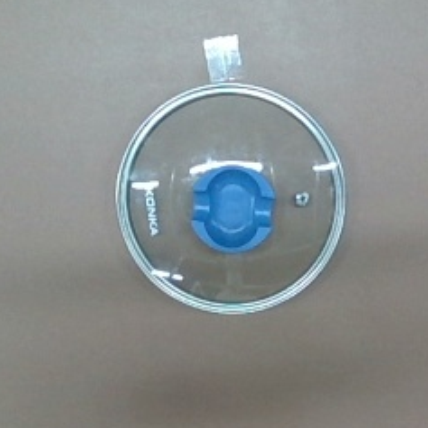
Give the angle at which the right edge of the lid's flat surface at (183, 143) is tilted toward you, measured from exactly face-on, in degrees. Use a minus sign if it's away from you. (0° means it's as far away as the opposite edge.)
4
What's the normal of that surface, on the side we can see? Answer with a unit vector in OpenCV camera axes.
[-0.03, 0.11, -0.99]
